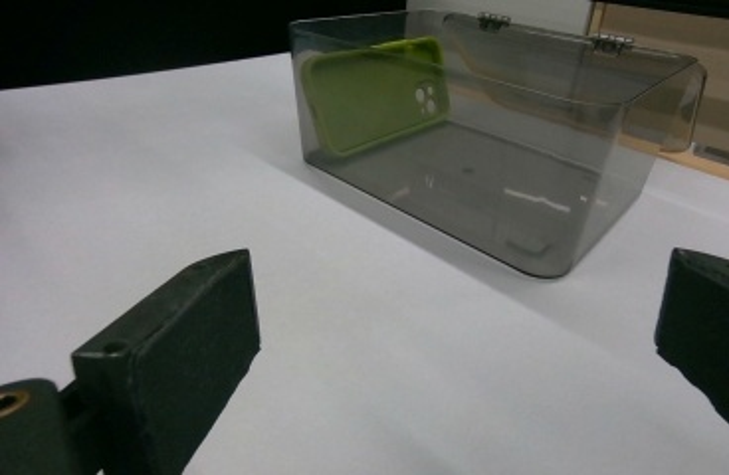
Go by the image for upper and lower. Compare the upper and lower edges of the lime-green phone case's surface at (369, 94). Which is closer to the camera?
upper
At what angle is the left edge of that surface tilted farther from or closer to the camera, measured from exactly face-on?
47° farther
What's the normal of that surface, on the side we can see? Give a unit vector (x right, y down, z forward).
x=-0.72, y=0.41, z=-0.56
